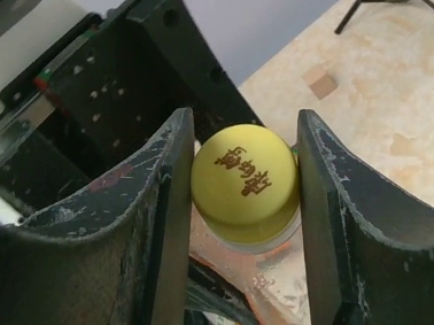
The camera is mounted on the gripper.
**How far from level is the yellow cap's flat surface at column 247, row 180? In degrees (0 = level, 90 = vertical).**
35°

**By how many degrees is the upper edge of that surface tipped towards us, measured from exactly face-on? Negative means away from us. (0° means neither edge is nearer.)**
-18

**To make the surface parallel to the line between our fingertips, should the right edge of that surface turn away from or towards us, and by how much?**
Turn it away from us by 5°

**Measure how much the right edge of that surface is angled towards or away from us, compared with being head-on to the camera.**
Towards us by 7°

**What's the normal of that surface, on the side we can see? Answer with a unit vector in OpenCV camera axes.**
(-0.16, -0.35, -0.92)

